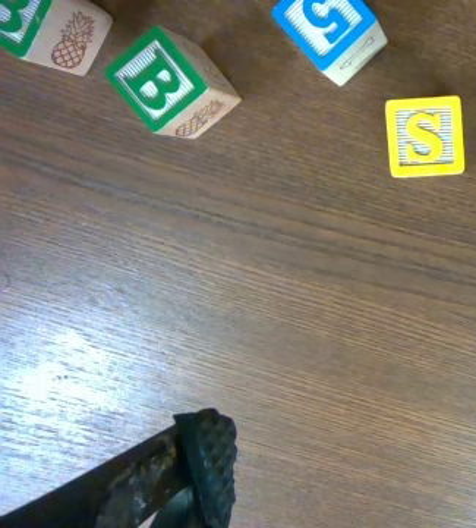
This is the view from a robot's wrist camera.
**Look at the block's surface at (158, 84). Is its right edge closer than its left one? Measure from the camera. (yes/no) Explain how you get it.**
Normal (right, down, forward): x=-0.42, y=0.16, z=-0.89
Result: Yes

